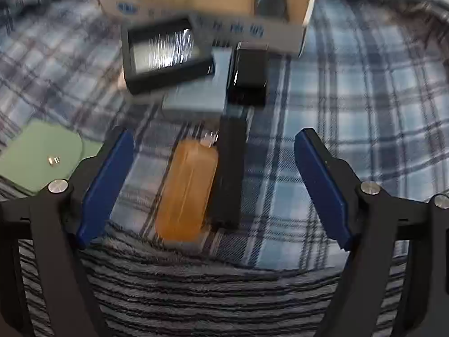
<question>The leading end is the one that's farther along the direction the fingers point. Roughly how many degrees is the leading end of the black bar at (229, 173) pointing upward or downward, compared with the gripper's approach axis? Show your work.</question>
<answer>Ends: upper (235, 113); lower (223, 231)
Axis, lower to upper (right, down, forward): (0.10, -0.93, 0.35)
Fingers: (-0.04, -0.61, 0.79)
Result: Upward by 32 degrees</answer>
